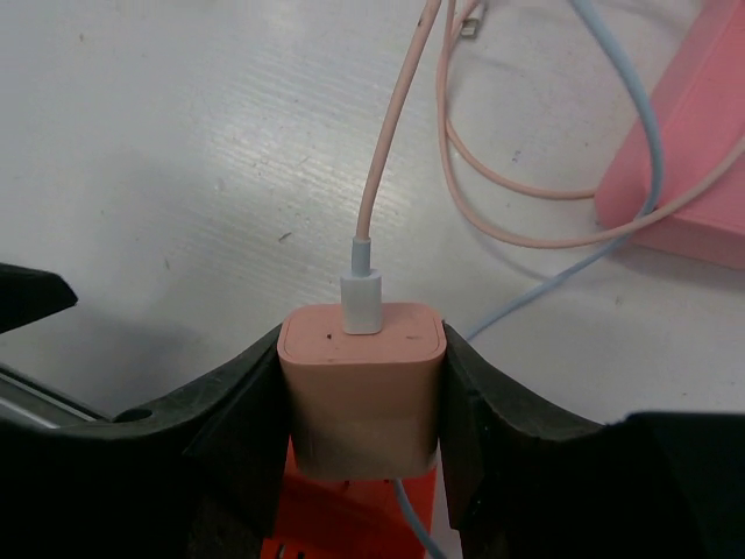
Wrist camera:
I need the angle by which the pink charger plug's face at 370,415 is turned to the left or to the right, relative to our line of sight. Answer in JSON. {"direction": "left", "degrees": 2}
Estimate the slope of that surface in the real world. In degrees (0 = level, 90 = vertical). 30°
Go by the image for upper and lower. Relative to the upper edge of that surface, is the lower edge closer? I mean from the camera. no
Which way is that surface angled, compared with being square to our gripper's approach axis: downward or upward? up
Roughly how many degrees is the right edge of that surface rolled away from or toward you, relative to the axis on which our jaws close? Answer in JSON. {"direction": "away", "degrees": 1}
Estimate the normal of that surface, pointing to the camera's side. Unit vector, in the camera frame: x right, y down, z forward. (-0.02, 0.45, -0.90)
